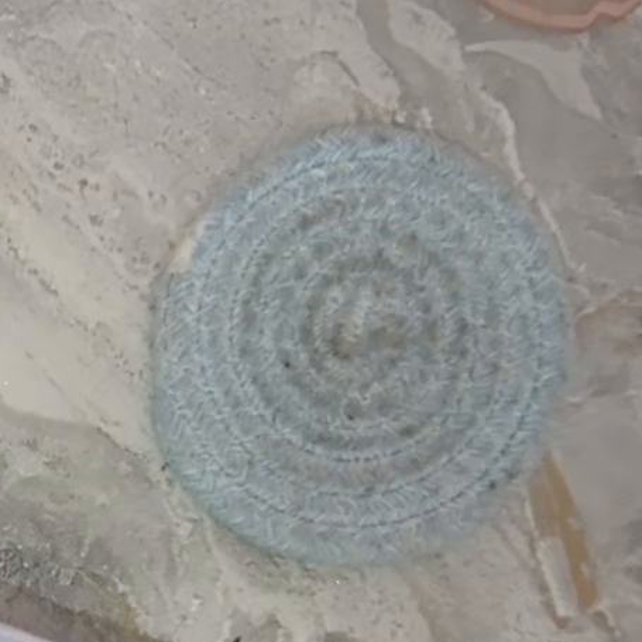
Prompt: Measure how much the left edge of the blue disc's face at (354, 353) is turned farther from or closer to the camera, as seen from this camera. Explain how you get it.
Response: Normal (right, down, forward): (0.33, -0.31, -0.89)
Result: 22 deg closer

